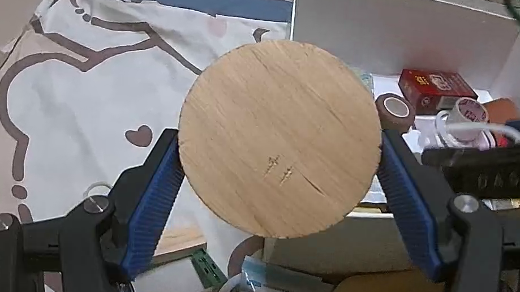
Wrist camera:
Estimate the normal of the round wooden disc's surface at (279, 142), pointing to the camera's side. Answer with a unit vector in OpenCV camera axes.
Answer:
x=0.00, y=-0.12, z=-0.99
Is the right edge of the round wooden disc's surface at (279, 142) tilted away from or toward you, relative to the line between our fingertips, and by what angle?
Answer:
2° away.
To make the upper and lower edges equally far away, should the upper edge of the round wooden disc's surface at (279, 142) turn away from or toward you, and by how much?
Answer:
Turn it 8° toward me.
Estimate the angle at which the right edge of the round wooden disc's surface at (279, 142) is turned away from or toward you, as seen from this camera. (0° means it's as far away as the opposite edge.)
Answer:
3° away.
